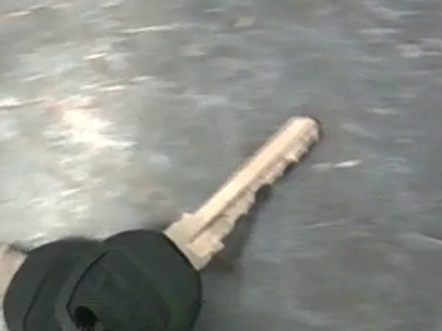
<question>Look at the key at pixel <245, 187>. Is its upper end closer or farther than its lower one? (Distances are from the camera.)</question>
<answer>closer</answer>
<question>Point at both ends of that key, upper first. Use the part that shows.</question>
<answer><312, 117> and <181, 254></answer>
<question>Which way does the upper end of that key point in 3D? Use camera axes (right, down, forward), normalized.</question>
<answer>x=0.67, y=-0.72, z=-0.14</answer>
